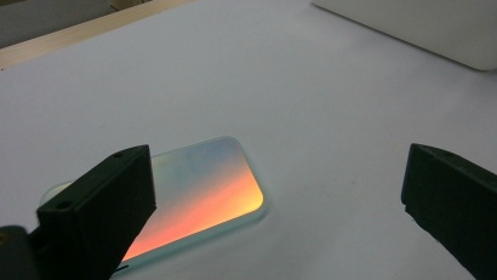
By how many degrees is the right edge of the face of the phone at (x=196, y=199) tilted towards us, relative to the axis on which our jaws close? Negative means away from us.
-2

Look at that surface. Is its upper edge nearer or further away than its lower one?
Further away.

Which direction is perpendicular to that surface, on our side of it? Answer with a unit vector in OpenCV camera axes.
(0.01, -0.65, -0.76)

